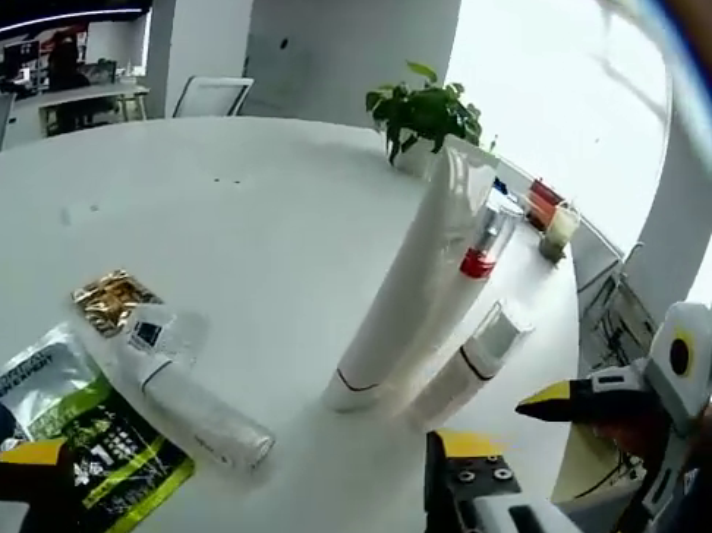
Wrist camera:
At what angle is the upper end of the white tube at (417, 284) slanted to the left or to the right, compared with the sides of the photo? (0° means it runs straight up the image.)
27 degrees right
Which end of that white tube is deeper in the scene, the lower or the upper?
Lower
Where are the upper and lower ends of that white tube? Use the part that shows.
(474, 146) and (338, 412)
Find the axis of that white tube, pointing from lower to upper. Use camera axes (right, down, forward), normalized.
[0.31, -0.80, -0.51]
